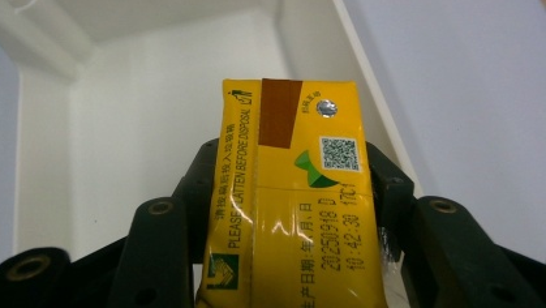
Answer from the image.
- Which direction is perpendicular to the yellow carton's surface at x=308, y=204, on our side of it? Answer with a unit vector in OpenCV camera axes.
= x=0.03, y=-0.38, z=-0.92
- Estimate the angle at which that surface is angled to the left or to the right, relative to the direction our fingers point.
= 1° right
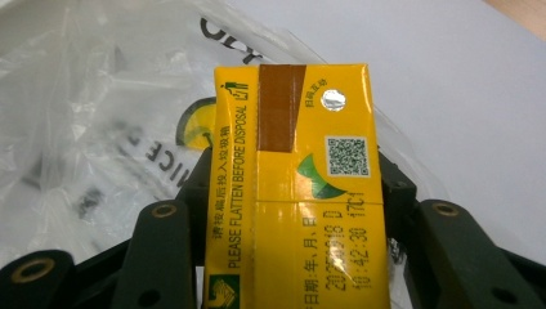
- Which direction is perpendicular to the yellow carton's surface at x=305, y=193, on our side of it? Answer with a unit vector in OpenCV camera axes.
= x=-0.02, y=-0.29, z=-0.96
